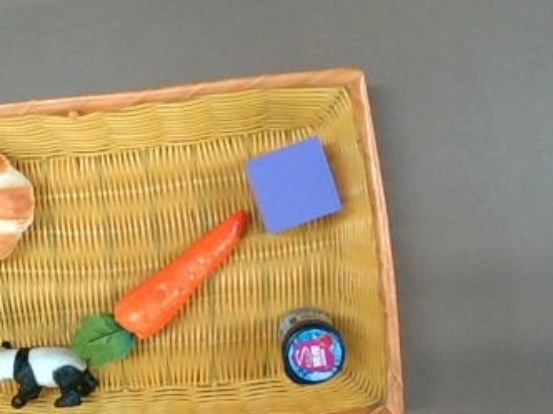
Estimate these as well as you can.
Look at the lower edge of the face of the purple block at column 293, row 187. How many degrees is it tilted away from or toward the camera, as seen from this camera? 3 degrees toward the camera
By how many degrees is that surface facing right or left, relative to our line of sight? 4 degrees right
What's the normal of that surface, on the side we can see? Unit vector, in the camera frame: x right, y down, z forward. [0.04, -0.02, -1.00]
